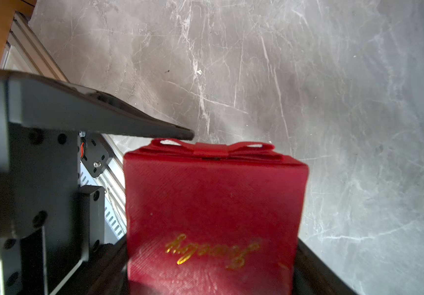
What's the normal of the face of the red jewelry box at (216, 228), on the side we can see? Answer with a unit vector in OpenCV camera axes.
[-0.03, 0.13, -0.99]
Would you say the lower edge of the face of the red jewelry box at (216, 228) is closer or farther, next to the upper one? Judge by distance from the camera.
Farther.
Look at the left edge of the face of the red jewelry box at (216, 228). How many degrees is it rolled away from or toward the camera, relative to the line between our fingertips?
2 degrees away.
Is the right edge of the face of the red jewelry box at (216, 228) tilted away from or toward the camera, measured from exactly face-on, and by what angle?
0 degrees.
